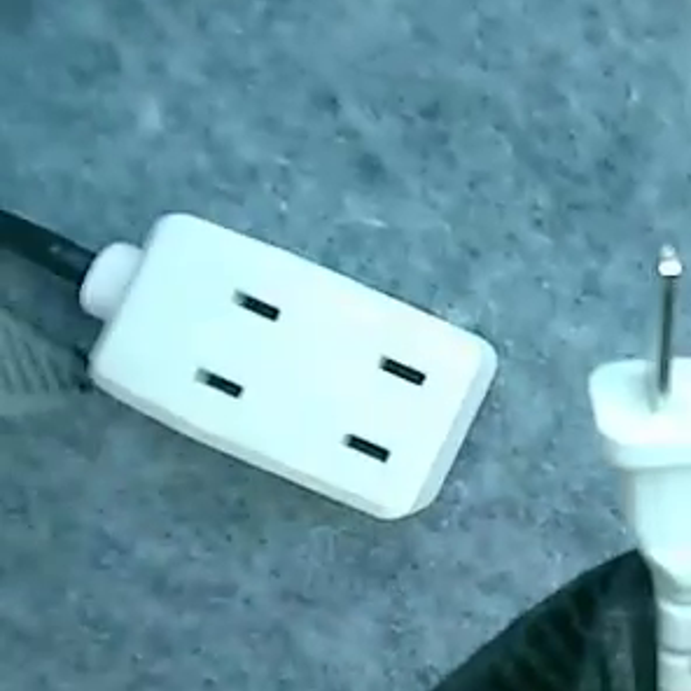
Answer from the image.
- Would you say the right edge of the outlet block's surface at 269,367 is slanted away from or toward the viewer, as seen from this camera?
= Toward.
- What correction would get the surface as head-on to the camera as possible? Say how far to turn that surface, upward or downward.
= 0°.
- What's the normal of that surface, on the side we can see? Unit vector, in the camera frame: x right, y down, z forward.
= [-0.31, -0.02, -0.95]
